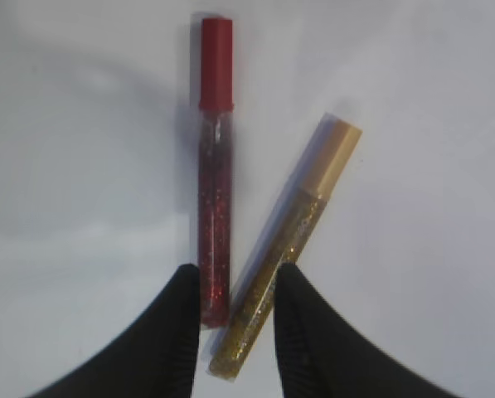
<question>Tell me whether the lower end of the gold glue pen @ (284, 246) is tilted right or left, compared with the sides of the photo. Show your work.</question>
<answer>Ends: lower (220, 379); upper (345, 121)
Result: left</answer>
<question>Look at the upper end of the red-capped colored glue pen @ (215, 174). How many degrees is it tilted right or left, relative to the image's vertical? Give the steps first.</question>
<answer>Ends: upper (216, 18); lower (214, 327)
Result: 0°</answer>
